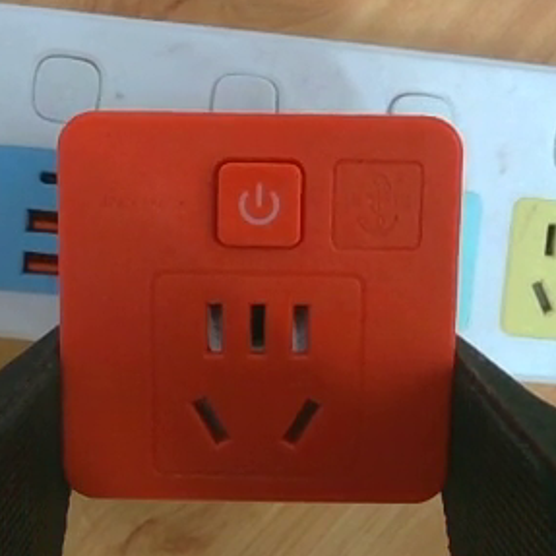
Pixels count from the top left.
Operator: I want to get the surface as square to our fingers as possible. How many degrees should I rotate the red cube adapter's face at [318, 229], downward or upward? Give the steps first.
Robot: Normal (right, down, forward): x=0.00, y=0.18, z=-0.98
Fingers: x=0.01, y=-0.80, z=0.60
Result: Turn it down by 43°.
